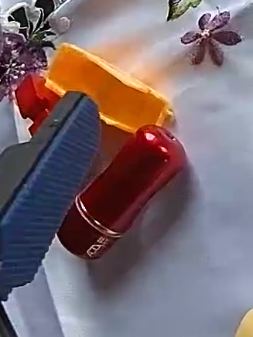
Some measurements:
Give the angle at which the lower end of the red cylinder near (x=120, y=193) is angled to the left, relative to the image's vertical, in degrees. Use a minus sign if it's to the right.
39

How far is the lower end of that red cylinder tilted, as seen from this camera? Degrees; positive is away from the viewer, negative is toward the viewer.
19

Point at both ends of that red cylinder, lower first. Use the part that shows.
(x=71, y=253) and (x=170, y=132)

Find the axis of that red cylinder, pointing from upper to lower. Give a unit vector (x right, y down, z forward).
(-0.60, 0.75, 0.27)

